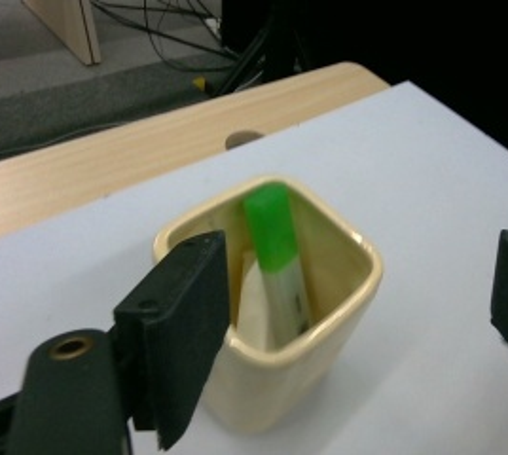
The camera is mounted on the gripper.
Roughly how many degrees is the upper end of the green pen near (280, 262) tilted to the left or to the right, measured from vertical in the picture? Left by 12 degrees.
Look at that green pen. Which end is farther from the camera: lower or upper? Lower.
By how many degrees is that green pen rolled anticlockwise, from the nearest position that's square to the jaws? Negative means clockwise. 8
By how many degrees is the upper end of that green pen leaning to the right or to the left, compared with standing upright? Left by 25 degrees.
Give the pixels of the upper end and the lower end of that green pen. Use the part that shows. (263, 184) and (297, 343)
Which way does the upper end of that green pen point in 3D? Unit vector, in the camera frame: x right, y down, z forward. x=-0.21, y=-0.92, z=-0.34
